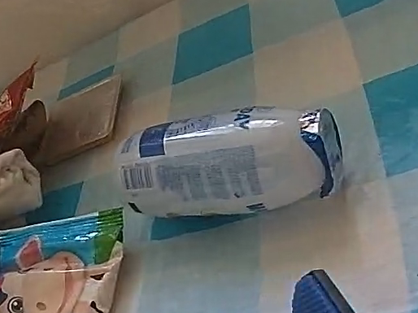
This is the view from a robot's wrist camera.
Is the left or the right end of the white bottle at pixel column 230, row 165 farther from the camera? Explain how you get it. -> Ends: right column 341, row 154; left column 118, row 175
Axis, left to right (right, down, forward): [0.90, -0.09, -0.43]
Result: Left.
